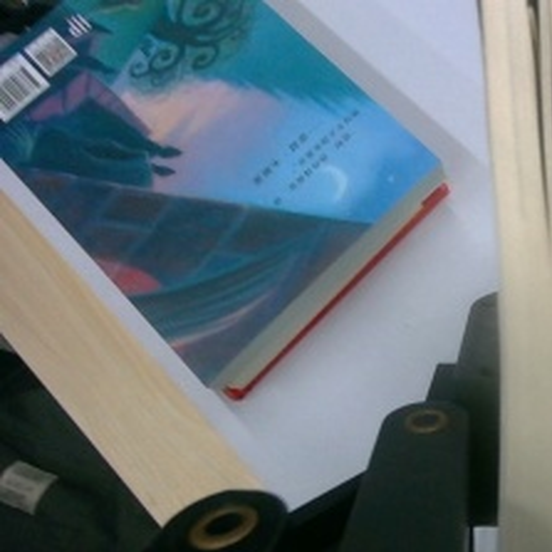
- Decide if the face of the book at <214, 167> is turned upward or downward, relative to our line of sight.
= Up
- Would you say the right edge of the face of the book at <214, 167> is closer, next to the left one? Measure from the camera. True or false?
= True
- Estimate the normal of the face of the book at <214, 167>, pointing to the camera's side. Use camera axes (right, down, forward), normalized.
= x=-0.44, y=-0.23, z=-0.87
